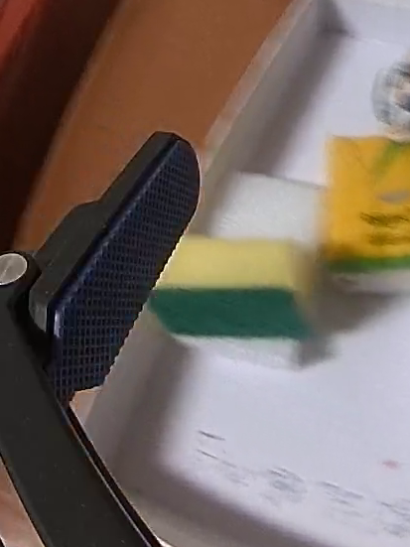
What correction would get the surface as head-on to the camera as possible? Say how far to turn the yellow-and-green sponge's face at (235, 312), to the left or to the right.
turn it to the right by 7 degrees
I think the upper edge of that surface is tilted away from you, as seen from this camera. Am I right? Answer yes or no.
no
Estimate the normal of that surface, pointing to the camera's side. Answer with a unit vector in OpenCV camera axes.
x=-0.11, y=0.82, z=-0.56
